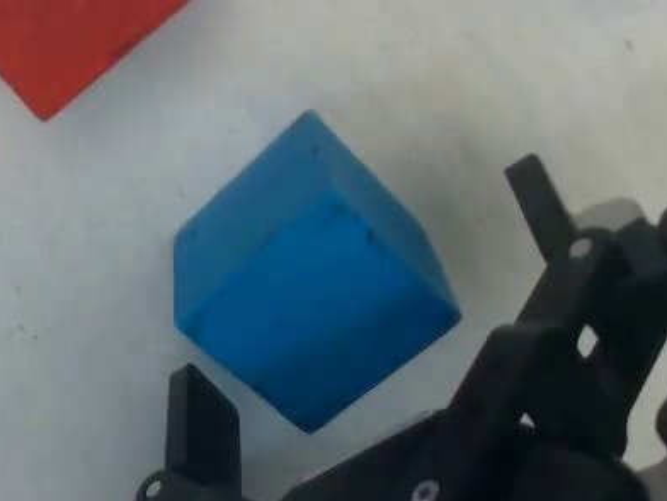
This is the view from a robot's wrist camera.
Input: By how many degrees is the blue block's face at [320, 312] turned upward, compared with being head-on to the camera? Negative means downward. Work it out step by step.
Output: Normal (right, down, forward): x=0.11, y=0.48, z=-0.87
Result: -32
